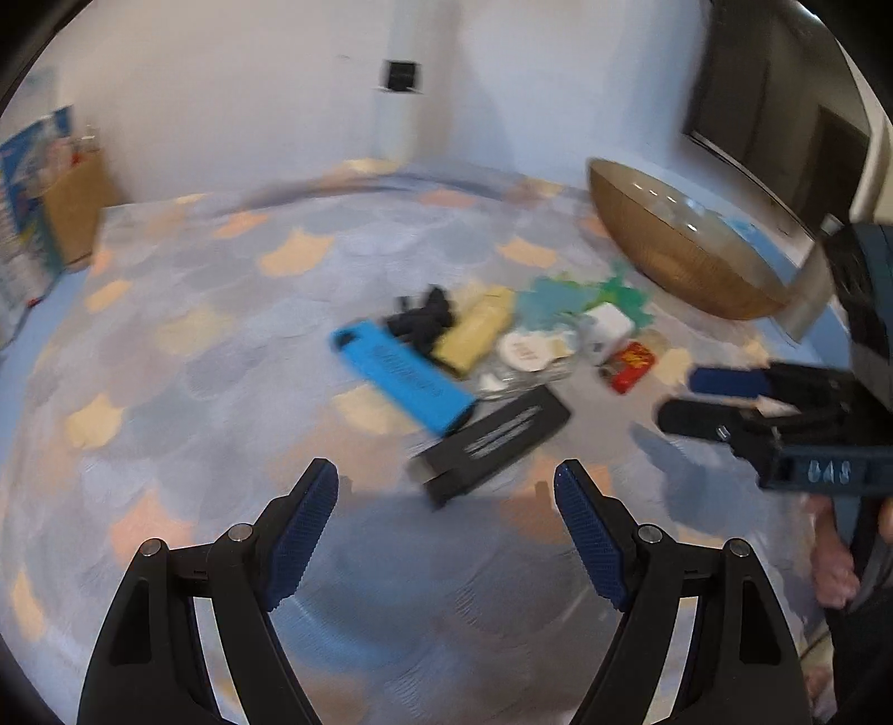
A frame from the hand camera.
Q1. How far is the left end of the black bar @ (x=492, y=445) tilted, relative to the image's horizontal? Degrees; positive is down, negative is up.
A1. 33

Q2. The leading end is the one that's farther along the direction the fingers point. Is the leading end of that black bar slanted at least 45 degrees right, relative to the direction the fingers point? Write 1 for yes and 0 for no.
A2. 1

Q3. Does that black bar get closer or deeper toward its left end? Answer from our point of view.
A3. Closer.

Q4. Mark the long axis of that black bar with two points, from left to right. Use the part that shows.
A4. (x=420, y=489) and (x=561, y=397)

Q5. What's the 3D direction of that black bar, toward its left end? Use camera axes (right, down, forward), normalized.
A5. [-0.80, 0.37, -0.47]

